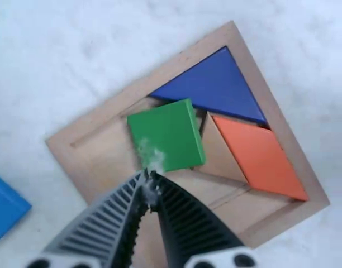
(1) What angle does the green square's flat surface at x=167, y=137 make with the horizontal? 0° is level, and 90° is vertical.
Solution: 11 degrees
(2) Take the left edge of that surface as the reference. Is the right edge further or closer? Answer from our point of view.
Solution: closer
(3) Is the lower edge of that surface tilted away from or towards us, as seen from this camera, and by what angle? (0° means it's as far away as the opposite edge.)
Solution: 9 degrees away
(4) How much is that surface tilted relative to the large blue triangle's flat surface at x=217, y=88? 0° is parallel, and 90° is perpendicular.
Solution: 11 degrees
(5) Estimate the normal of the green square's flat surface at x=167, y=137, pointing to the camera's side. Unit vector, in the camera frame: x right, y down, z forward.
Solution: x=-0.15, y=0.14, z=-0.98
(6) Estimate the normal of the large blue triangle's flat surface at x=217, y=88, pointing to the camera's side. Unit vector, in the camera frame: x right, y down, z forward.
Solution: x=0.04, y=0.12, z=-0.99
